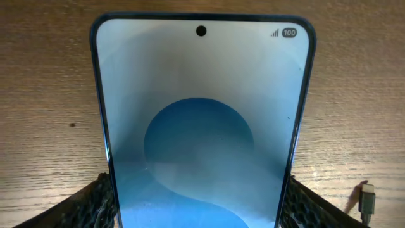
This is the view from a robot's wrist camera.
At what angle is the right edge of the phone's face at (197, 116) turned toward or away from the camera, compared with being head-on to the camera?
Toward the camera by 2°
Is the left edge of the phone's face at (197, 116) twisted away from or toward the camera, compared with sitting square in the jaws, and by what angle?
0°
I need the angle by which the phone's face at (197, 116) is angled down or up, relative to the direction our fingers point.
Up by 7°
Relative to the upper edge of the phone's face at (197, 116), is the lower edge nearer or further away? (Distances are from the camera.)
Further away
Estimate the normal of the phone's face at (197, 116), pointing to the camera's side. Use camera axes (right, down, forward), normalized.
x=0.00, y=0.33, z=-0.94
